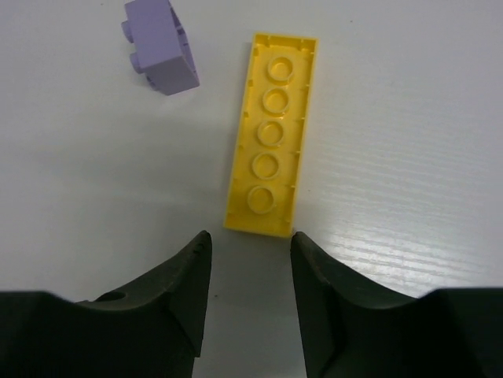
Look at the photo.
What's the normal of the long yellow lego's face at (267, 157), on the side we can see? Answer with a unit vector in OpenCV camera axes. x=-0.14, y=-0.09, z=-0.99
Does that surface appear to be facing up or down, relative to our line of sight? Up.
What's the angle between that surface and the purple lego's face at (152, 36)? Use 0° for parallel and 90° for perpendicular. 4°.
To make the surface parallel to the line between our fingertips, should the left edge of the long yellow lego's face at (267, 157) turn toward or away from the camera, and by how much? Turn it toward the camera by 7°.
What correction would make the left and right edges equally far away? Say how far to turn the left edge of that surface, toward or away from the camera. Turn it toward the camera by 5°.
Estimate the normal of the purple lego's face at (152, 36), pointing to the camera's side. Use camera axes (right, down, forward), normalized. x=-0.08, y=-0.08, z=-0.99
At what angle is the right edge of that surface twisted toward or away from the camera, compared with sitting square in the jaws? Toward by 4°.
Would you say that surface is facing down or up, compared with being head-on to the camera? Up.
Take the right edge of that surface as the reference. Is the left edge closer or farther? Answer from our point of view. Farther.
